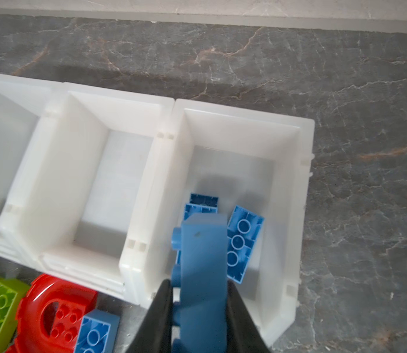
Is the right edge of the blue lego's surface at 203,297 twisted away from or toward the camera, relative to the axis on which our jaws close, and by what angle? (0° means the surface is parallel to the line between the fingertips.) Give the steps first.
Normal (right, down, forward): x=0.06, y=-0.12, z=-0.99
Line between the fingertips: x=1.00, y=0.00, z=0.03
Result: Away from the camera by 1 degree
